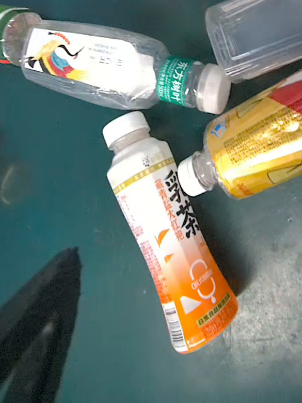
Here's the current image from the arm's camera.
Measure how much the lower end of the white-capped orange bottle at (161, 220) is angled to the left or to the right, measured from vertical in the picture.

To the right by 20 degrees.

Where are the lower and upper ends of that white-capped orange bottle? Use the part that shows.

(207, 343) and (122, 115)

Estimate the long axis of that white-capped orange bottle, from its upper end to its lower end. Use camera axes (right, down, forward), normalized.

x=0.40, y=0.91, z=-0.04

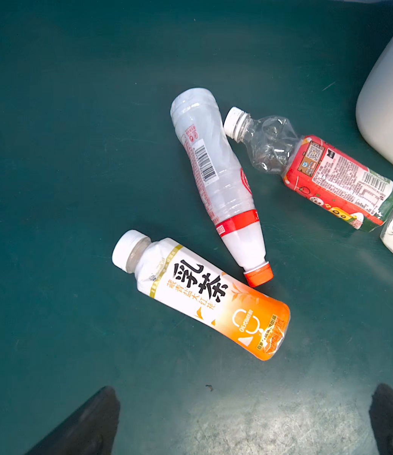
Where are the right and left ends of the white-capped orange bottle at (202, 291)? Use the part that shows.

(283, 338) and (118, 241)

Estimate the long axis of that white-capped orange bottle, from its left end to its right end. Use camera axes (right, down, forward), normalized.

x=0.86, y=0.48, z=-0.18

